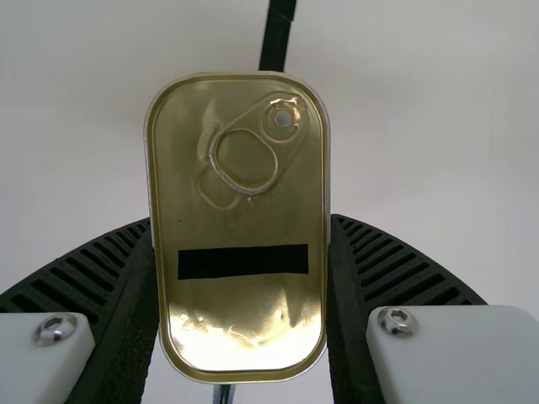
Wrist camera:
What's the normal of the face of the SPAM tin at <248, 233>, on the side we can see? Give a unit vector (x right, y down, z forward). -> (0.06, 0.07, -1.00)
